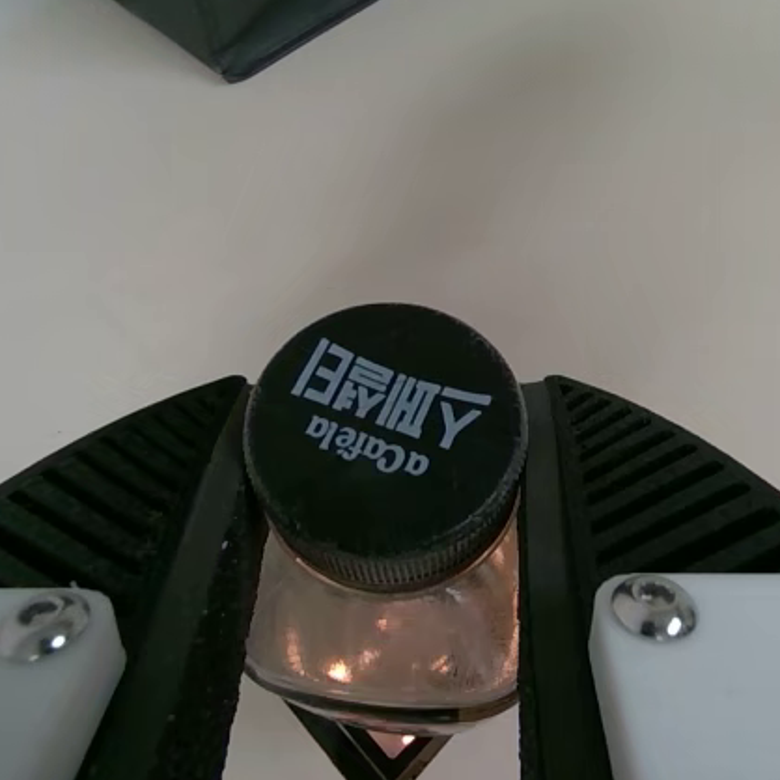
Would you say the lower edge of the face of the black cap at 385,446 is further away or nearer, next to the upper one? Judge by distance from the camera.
nearer

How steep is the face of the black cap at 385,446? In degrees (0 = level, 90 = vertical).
2°

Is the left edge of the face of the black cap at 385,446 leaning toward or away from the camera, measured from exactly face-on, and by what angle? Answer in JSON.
{"direction": "away", "degrees": 5}

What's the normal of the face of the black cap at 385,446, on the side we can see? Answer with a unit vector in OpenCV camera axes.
[-0.06, -0.49, -0.87]

